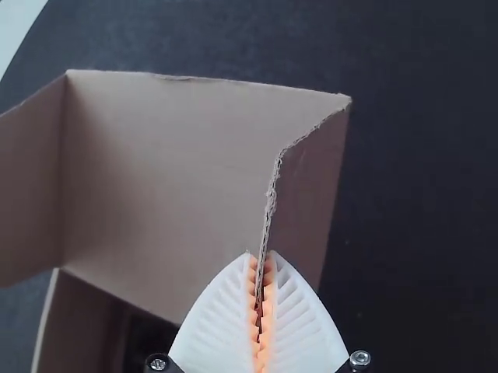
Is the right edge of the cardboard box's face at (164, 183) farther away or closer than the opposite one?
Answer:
closer
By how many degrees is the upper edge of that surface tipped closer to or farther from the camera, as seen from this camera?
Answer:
0°
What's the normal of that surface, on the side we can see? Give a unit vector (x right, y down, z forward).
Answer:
(-0.41, 0.01, -0.91)
